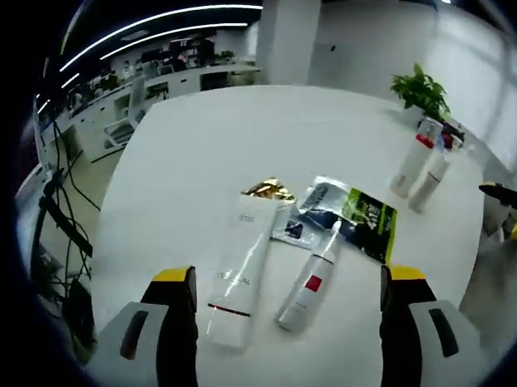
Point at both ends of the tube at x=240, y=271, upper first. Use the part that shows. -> x=258, y=195 and x=226, y=346
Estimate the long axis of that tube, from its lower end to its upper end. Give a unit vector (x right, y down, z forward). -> [0.16, -0.62, 0.77]
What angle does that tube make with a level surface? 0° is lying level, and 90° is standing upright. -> 7°.
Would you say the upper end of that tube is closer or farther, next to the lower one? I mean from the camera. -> Farther.
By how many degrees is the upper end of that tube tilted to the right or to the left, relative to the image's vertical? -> To the right by 12°.
